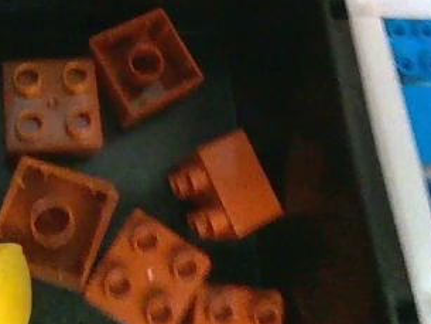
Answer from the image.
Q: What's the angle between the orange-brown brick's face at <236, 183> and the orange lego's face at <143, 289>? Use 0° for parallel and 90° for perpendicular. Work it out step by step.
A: Normal (right, down, forward): (0.32, -0.17, -0.93)
Other normal: (0.28, -0.14, -0.95)
Result: 3°
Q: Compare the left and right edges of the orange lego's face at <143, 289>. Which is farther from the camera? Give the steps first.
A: Normal (right, down, forward): (0.28, -0.14, -0.95)
Result: right
